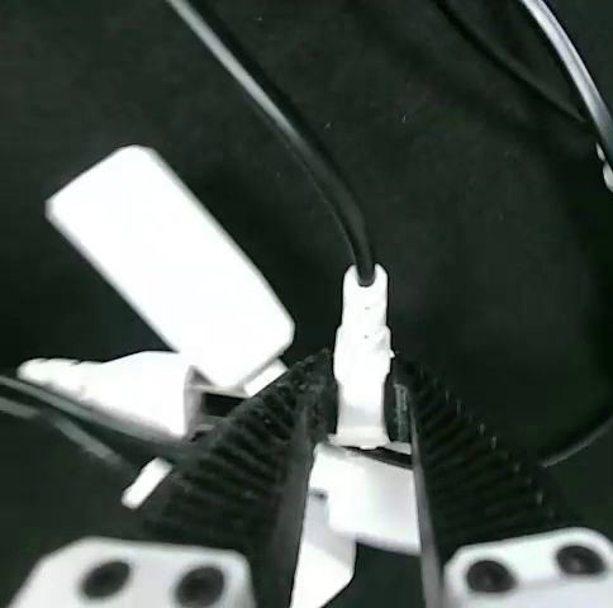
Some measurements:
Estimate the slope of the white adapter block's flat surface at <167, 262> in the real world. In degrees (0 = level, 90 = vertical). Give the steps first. Normal (right, down, forward): x=0.04, y=0.21, z=-0.98
Up: x=0.01, y=0.25, z=-0.97
Result: 3 deg
